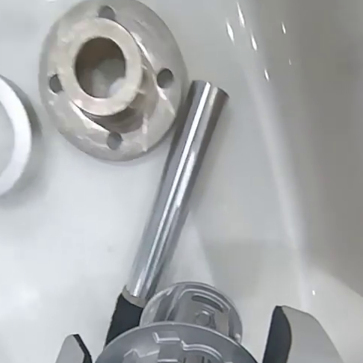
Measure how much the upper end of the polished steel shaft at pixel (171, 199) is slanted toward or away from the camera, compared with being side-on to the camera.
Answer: Toward by 5 deg.
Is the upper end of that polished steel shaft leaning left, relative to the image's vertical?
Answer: No.
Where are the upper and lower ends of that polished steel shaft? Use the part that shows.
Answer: (209, 82) and (139, 302)
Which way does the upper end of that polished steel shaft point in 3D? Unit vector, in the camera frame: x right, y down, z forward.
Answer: [0.32, -0.95, -0.03]
